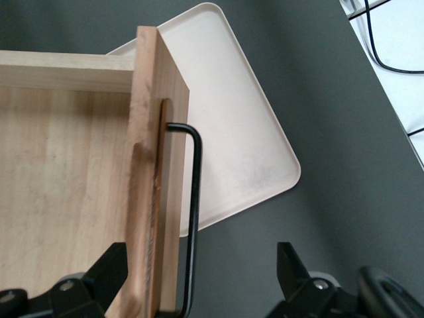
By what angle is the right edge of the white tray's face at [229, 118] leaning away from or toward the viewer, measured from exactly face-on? 3 degrees toward
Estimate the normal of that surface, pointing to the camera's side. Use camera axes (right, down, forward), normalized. (-0.12, -0.04, -0.99)
